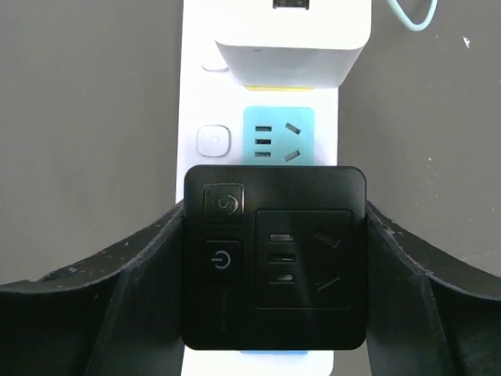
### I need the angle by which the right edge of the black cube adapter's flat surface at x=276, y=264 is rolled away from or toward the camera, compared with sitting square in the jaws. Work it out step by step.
Normal (right, down, forward): (-0.08, -0.02, -1.00)
Line between the fingertips: (1.00, 0.01, -0.09)
Result: 0°

